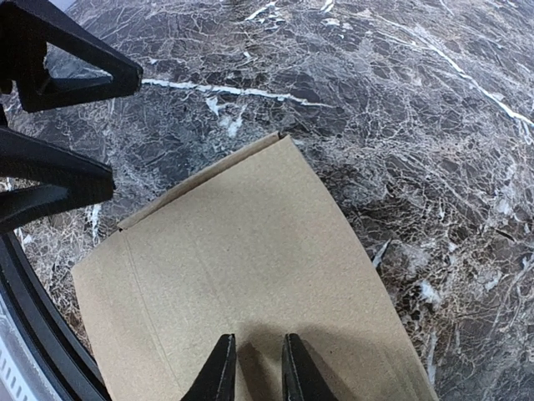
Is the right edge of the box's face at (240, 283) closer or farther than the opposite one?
Closer.
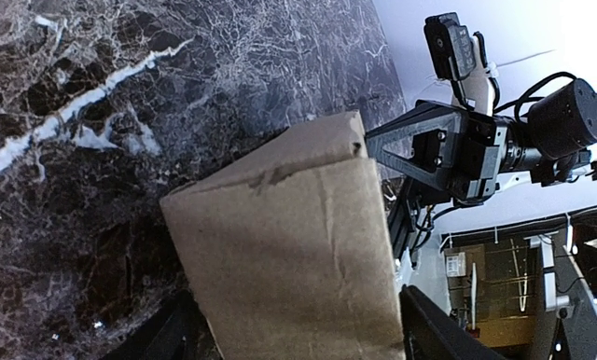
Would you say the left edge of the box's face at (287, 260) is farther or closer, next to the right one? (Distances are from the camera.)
Farther.
